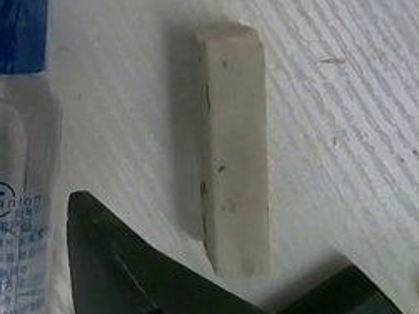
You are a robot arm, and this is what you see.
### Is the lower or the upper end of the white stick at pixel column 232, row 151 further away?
lower

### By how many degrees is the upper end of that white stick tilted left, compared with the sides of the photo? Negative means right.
2

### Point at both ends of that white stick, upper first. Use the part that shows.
column 226, row 23 and column 237, row 281

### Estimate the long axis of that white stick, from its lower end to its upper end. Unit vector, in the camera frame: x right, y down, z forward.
x=-0.04, y=-0.94, z=-0.33

